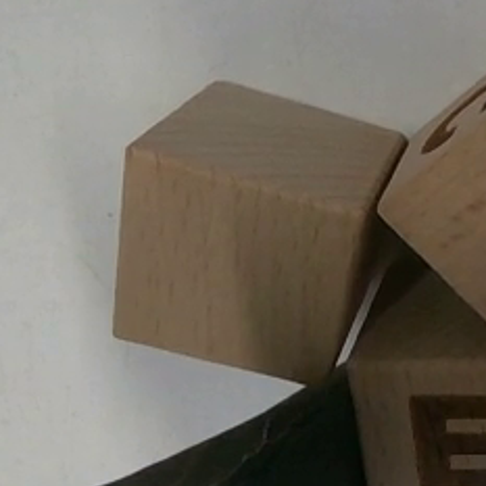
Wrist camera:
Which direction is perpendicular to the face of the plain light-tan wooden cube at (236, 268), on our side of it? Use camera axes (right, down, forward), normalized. (-0.34, 0.42, -0.84)
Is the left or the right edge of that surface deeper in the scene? the left edge
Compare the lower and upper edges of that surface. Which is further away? the lower edge
